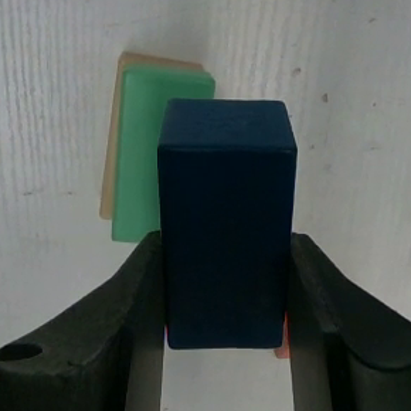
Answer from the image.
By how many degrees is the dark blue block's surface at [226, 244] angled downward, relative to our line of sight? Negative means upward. 33
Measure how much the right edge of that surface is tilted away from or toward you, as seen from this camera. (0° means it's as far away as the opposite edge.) 0 degrees
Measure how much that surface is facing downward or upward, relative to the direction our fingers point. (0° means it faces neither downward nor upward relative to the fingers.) up by 26 degrees
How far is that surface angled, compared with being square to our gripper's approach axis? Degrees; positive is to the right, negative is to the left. 1
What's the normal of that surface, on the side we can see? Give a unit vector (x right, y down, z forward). [-0.03, 0.49, -0.87]
